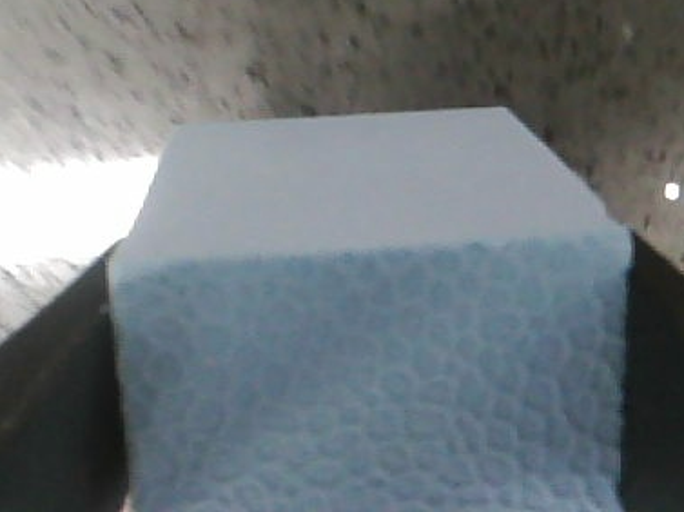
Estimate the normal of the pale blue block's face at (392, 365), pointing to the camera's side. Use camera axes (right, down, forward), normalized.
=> (0.07, 0.37, -0.92)
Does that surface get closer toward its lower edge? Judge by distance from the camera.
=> nope
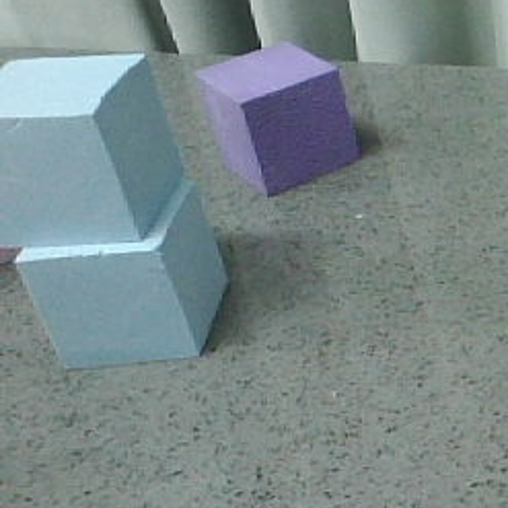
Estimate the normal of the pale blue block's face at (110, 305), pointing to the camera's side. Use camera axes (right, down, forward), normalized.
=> (-0.19, 0.55, -0.81)
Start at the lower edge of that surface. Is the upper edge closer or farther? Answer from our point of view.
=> closer
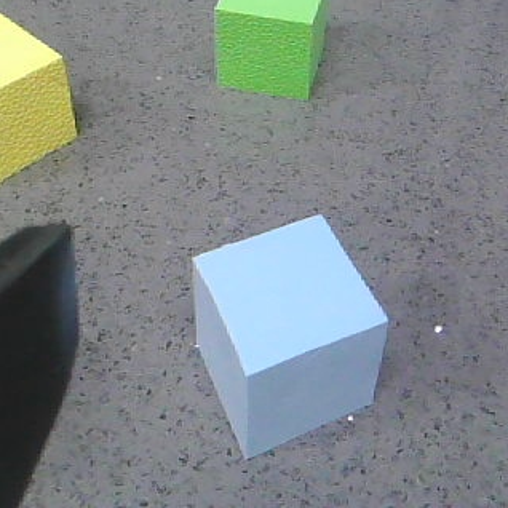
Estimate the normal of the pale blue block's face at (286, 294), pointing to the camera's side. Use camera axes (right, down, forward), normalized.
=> (0.01, -0.64, -0.77)
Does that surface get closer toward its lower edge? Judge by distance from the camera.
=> yep
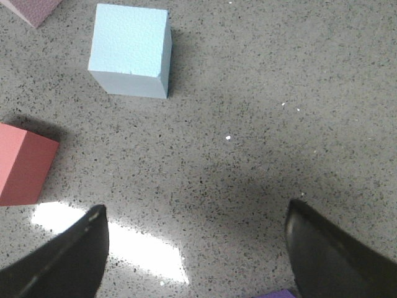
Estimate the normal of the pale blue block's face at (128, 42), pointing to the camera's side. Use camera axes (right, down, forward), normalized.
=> (0.04, -0.12, -0.99)
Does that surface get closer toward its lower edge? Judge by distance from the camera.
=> yep
